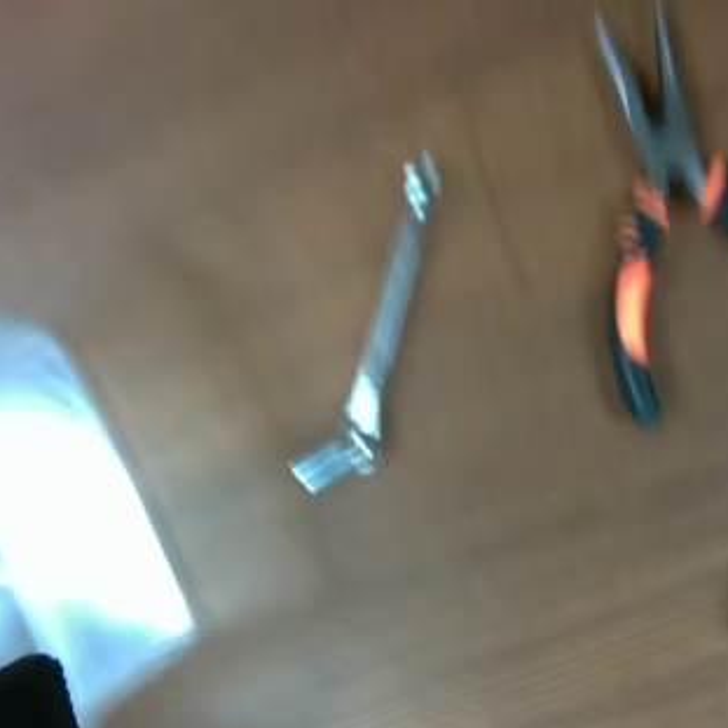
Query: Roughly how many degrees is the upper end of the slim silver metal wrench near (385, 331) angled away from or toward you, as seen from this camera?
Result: 5 degrees away from me.
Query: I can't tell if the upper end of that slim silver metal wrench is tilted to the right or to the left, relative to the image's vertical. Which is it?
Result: To the right.
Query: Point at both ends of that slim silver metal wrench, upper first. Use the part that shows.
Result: (433, 155) and (340, 500)
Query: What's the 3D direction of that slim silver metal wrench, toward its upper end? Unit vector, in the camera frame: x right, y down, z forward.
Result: (0.26, -0.96, 0.03)
